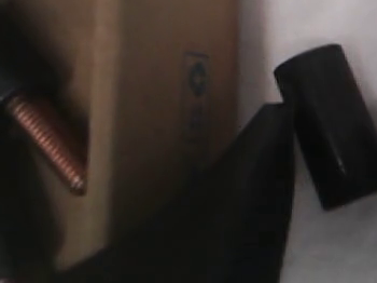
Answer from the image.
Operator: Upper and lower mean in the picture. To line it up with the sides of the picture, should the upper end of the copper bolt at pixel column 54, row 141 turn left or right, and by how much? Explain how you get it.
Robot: Ends: upper column 19, row 92; lower column 88, row 190
Result: turn it 35° right
